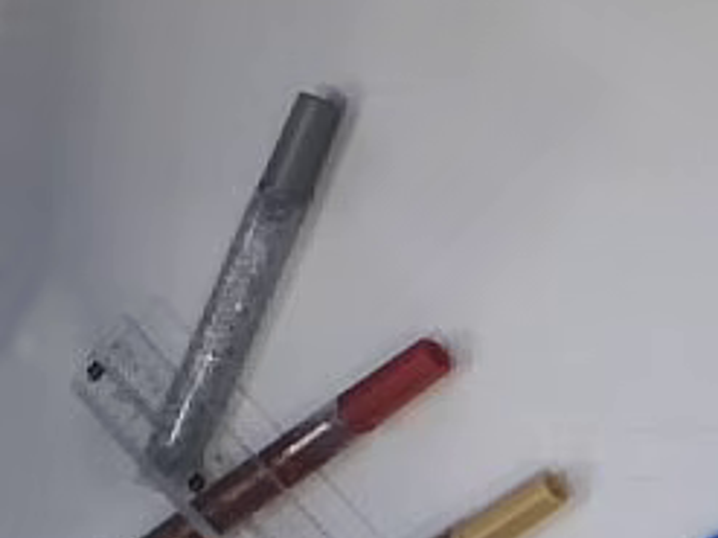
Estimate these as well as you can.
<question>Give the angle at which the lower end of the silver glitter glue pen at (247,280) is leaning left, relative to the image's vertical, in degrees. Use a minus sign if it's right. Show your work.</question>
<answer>Ends: lower (162,476); upper (329,90)
Result: 23</answer>
